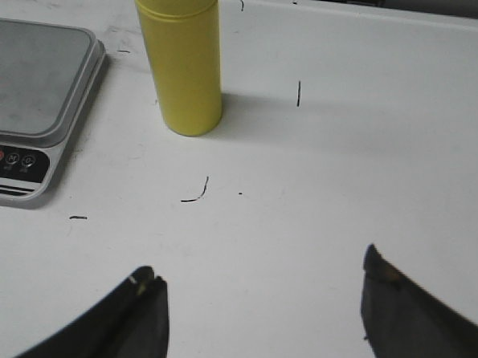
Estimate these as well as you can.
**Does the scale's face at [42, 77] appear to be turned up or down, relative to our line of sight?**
up

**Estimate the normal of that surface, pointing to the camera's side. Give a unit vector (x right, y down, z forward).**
(0.05, -0.48, -0.88)

